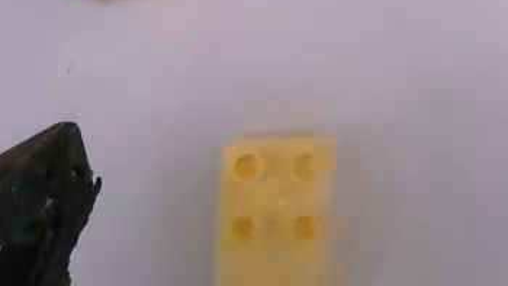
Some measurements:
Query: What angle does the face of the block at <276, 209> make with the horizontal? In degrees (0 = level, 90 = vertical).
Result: 5 deg.
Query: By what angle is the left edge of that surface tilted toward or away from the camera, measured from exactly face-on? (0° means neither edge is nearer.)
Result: Away from the camera by 2 deg.
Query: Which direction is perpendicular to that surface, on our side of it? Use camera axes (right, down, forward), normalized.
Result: x=-0.07, y=-0.01, z=-1.00
